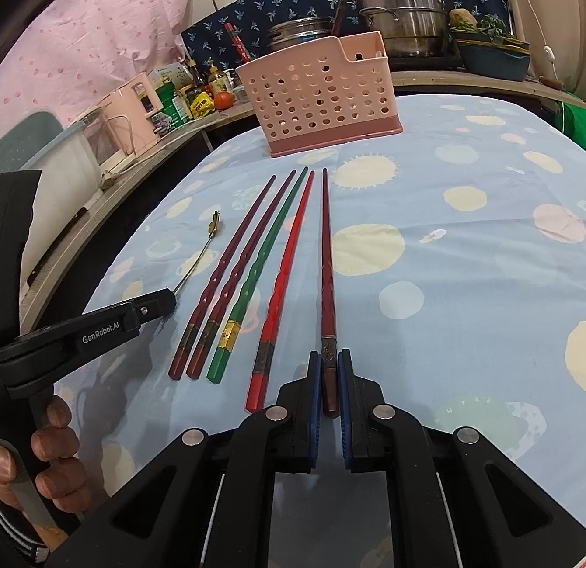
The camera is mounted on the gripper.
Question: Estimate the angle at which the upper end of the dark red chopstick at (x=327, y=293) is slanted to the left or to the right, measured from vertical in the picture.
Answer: left by 1 deg

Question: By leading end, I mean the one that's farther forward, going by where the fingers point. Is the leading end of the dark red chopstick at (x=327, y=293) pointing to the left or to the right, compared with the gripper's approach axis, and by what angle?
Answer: left by 2 deg

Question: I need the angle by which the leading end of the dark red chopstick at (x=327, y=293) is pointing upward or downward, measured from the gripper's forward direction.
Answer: up by 35 deg

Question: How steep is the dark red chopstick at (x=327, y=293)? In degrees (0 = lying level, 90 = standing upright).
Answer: 1 deg

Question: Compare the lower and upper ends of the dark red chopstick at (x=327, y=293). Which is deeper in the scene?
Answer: upper

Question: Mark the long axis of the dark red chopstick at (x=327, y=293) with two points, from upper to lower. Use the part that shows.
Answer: (x=324, y=168) and (x=330, y=418)

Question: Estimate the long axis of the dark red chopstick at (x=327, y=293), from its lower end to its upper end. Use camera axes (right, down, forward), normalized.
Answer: [0.07, -0.74, 0.67]

